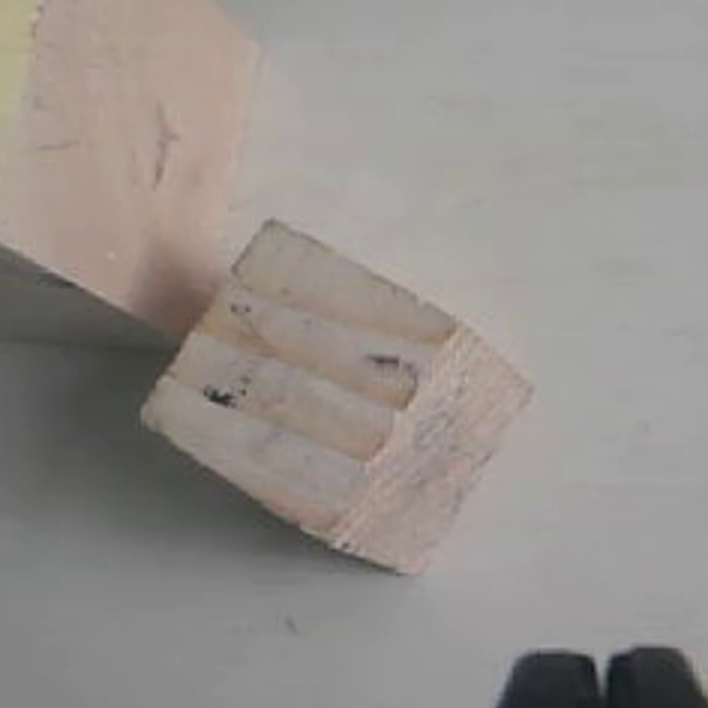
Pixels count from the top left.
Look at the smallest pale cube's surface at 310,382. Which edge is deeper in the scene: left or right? The left edge
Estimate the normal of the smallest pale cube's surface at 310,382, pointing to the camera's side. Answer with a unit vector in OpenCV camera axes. [-0.42, -0.28, -0.86]
